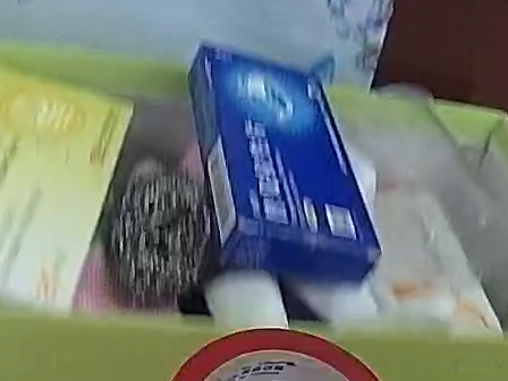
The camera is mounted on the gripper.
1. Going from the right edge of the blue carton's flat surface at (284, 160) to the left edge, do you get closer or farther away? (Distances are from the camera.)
Closer.
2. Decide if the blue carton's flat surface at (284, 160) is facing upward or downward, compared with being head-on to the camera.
Up.
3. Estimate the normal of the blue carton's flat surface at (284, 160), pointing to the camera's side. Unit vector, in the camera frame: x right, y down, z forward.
x=0.41, y=-0.70, z=-0.58
